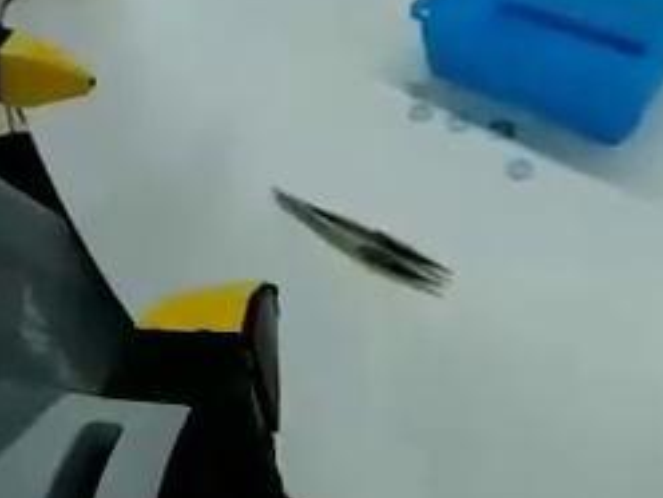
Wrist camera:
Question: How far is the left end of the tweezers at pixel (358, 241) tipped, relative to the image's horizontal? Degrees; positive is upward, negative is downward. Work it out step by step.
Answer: Ends: left (272, 195); right (447, 283)
Result: 27

